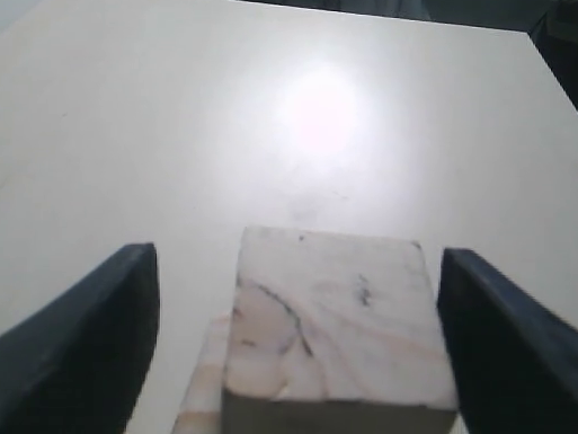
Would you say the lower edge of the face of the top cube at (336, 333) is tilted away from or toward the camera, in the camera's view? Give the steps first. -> Normal (right, down, forward): [0.09, -0.73, -0.68]
Result: toward
